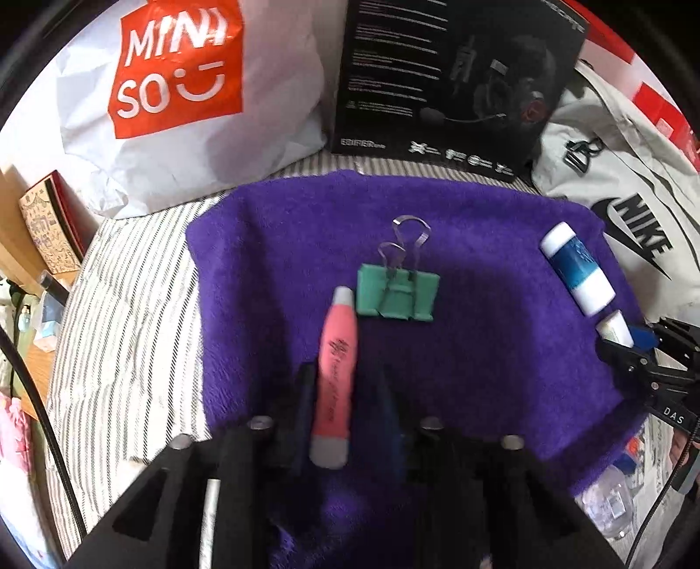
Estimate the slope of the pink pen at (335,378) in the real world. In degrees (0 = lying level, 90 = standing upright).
1 degree.
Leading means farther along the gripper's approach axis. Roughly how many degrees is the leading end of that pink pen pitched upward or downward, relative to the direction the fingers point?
46 degrees up.
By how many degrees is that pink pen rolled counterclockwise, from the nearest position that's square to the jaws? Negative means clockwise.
-7
